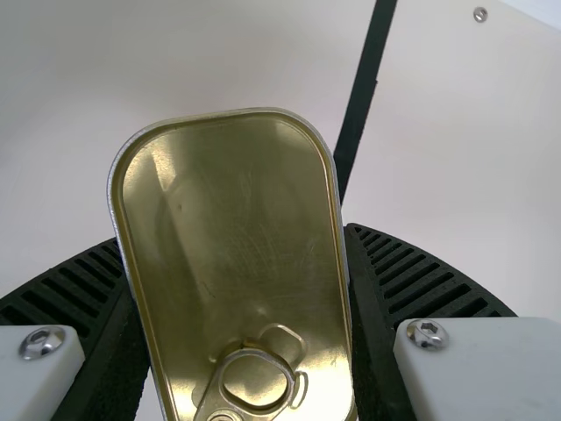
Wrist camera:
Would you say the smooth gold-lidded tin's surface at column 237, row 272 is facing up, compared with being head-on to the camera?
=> No
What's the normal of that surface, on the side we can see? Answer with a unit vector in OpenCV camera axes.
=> x=0.11, y=0.09, z=-0.99
